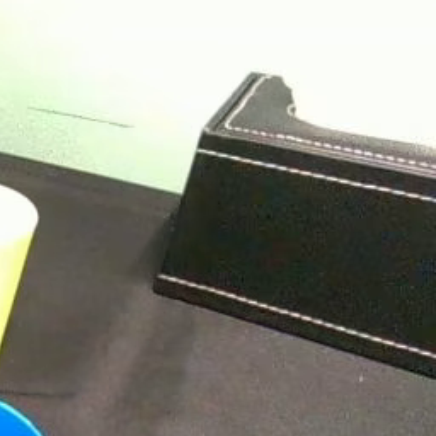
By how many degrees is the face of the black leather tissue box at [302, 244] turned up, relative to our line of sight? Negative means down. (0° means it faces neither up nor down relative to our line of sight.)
-24

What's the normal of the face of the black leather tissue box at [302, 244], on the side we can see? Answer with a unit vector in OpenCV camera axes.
(-0.20, 0.37, -0.91)

